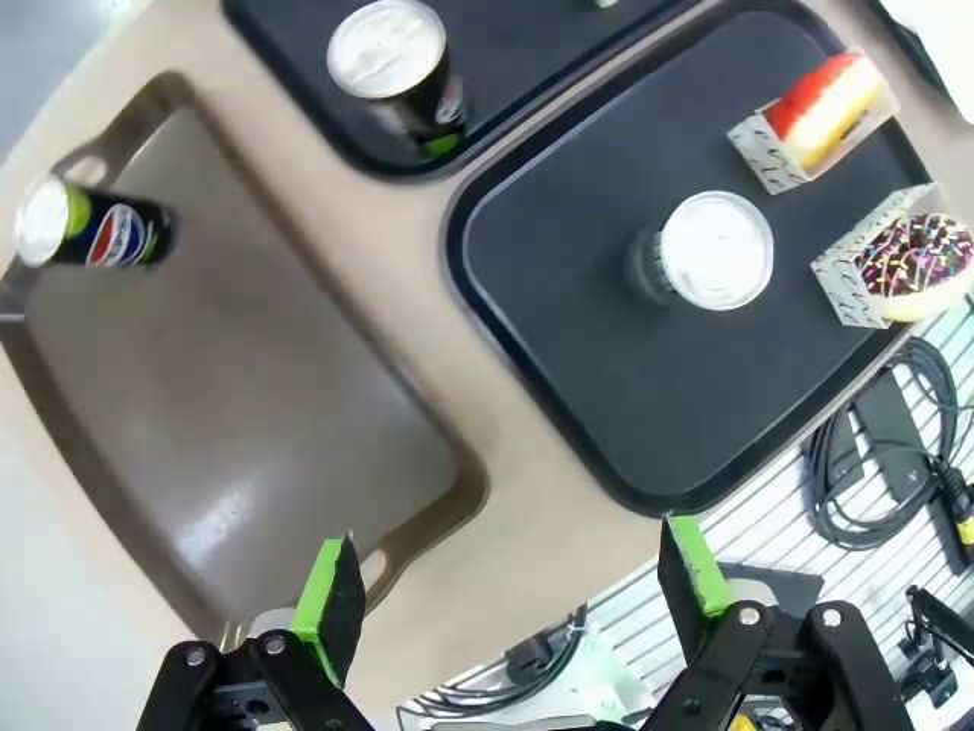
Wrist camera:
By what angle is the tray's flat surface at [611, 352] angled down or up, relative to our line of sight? 6° down.
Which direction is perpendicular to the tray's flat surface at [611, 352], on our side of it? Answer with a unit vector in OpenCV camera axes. x=-0.05, y=0.13, z=-0.99
